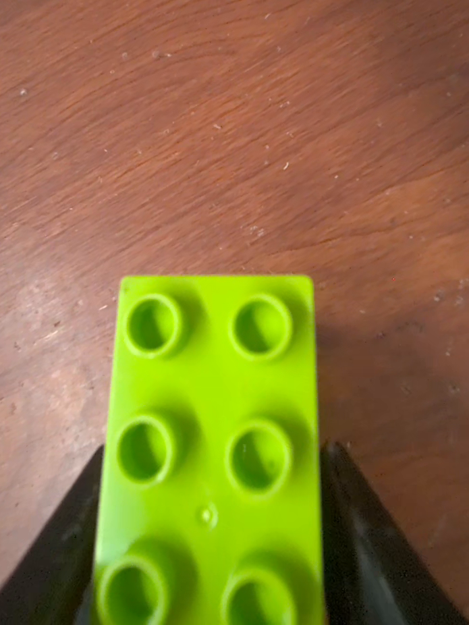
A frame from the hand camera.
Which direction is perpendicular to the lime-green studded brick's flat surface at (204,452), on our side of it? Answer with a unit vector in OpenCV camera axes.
[0.00, -0.16, -0.99]
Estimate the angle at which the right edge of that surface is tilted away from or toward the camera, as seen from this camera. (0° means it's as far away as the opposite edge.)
4° toward the camera
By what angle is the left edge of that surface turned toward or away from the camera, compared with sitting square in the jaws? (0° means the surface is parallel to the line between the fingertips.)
1° away from the camera
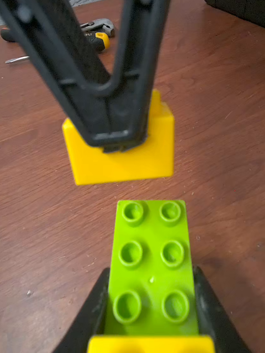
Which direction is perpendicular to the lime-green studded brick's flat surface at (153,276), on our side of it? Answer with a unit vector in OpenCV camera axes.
[-0.09, -0.54, -0.83]
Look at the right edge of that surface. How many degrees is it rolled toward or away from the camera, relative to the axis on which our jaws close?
1° toward the camera
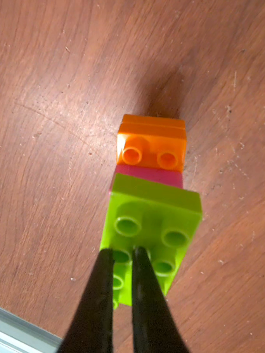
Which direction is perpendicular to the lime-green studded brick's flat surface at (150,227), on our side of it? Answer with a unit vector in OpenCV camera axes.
[-0.12, 0.45, -0.88]
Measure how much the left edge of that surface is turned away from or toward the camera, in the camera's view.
5° away from the camera
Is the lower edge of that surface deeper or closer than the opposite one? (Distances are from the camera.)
deeper
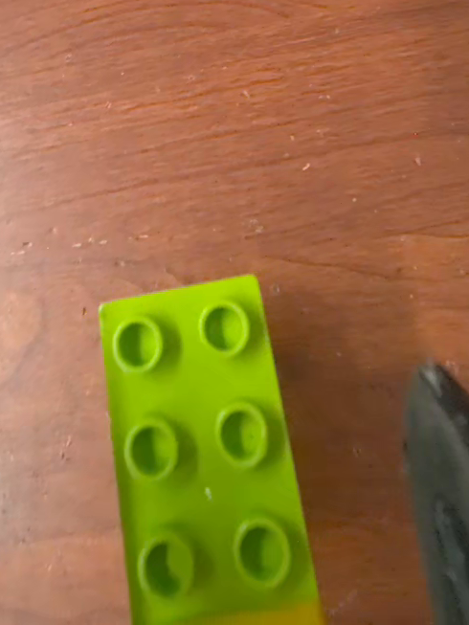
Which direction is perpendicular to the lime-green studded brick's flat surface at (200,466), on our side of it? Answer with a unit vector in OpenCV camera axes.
[-0.06, -0.11, -0.99]
